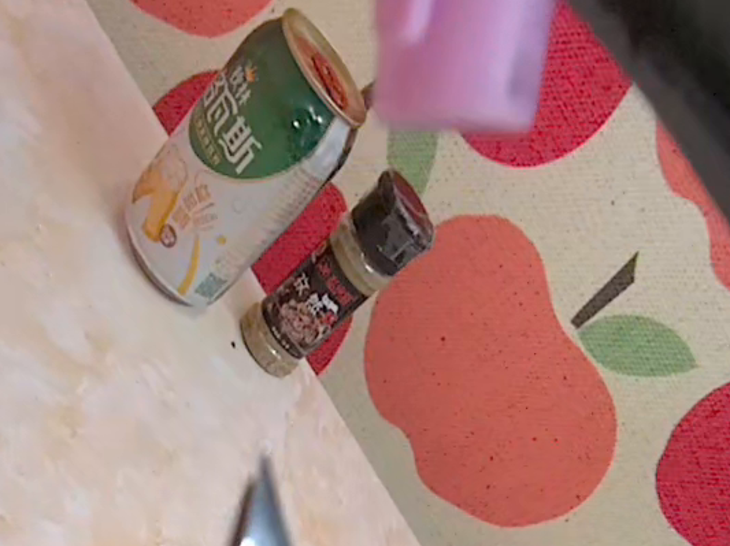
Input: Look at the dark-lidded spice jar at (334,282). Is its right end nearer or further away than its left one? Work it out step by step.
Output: Ends: right (419,197); left (255,360)
Axis, left to right (right, down, forward): (0.74, -0.60, -0.32)
Result: Nearer
